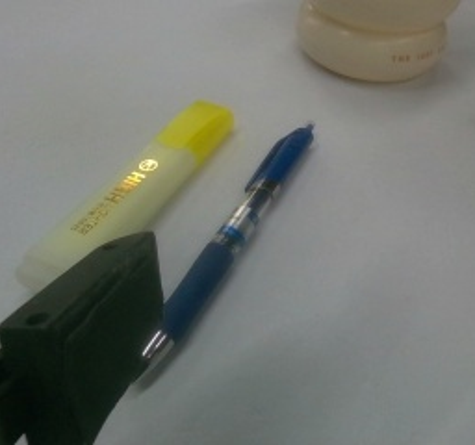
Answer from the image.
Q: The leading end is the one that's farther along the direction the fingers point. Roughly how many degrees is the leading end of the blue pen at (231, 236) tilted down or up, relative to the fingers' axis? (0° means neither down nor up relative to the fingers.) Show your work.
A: Ends: upper (307, 121); lower (149, 361)
Axis, lower to upper (right, down, forward): [0.45, -0.68, 0.59]
Fingers: [0.15, -0.30, 0.94]
Result: 29 deg up
